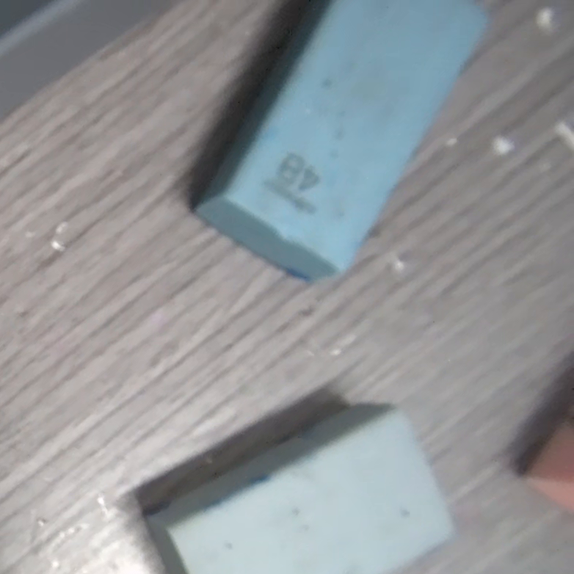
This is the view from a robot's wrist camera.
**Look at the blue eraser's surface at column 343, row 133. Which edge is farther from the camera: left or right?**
The right edge.

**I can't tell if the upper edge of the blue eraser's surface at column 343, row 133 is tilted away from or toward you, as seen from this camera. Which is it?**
Away from me.

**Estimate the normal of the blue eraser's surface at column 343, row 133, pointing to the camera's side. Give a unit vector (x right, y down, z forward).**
[0.66, -0.11, -0.75]

